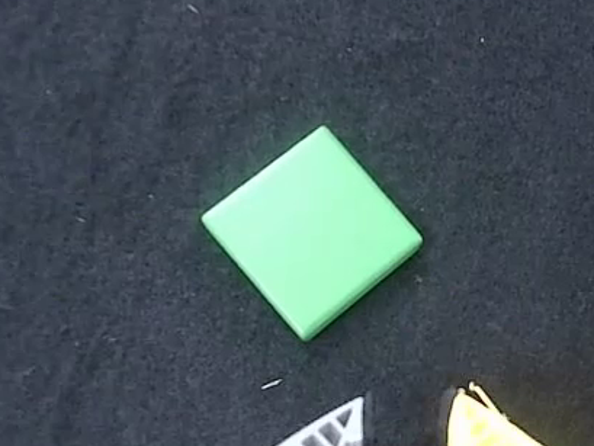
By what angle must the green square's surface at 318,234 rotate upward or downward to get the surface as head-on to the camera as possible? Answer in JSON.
{"turn": "down", "degrees": 14}
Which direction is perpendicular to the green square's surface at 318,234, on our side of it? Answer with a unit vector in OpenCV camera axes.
[-0.07, -0.27, -0.96]
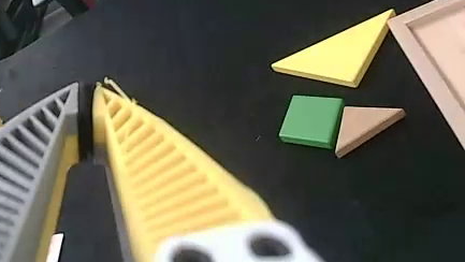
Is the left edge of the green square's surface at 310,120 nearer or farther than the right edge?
farther
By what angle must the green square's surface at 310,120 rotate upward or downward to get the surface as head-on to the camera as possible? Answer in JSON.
{"turn": "down", "degrees": 37}
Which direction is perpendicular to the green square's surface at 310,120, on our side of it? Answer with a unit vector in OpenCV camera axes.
[-0.48, -0.54, -0.69]
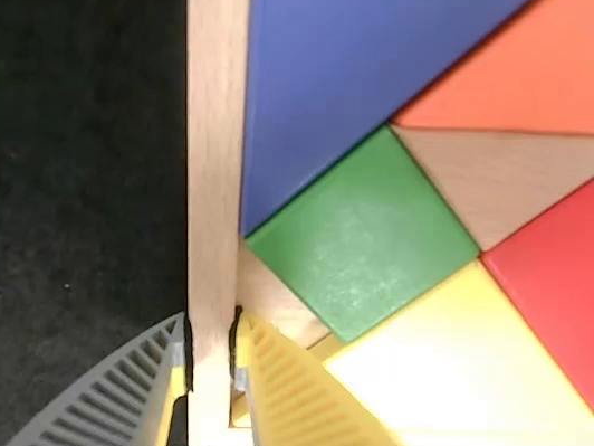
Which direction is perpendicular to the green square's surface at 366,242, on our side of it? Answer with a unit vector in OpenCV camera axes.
[0.13, 0.40, -0.91]
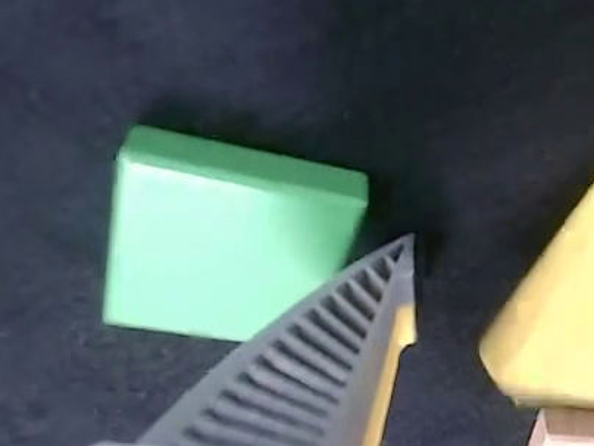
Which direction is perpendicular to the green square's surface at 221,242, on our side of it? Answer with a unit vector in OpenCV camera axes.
[-0.05, 0.66, -0.75]
